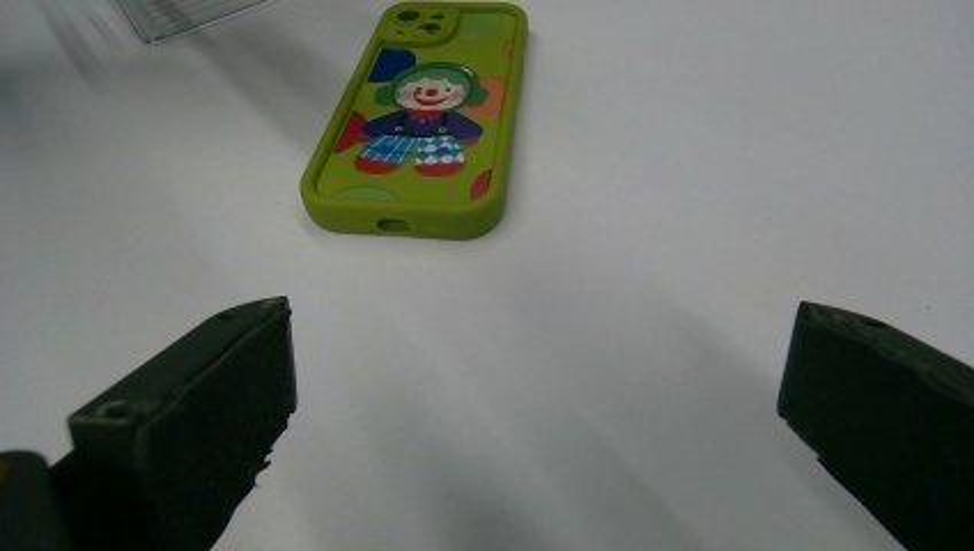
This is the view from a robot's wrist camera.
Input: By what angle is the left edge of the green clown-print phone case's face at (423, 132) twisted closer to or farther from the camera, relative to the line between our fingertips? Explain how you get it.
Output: Normal (right, down, forward): x=-0.05, y=-0.59, z=-0.80
Line between the fingertips: x=1.00, y=0.01, z=0.01
Result: 3 degrees farther.
